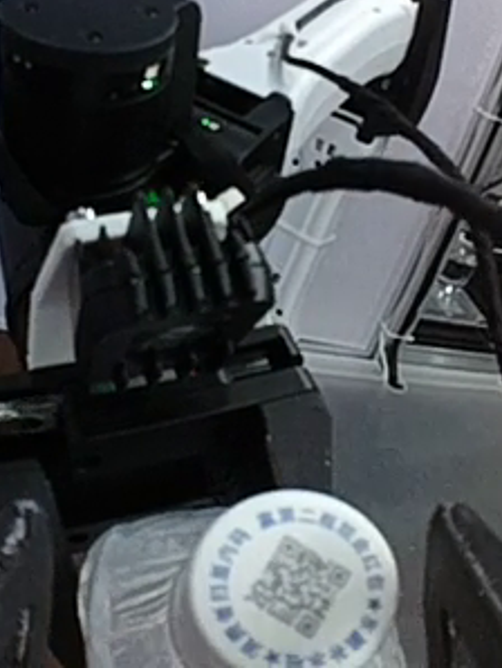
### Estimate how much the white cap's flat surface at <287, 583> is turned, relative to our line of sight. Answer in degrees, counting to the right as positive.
13

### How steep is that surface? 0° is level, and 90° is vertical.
30 degrees

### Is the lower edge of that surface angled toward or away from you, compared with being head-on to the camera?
toward

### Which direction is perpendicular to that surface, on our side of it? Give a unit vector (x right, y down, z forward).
x=0.18, y=-0.44, z=-0.88

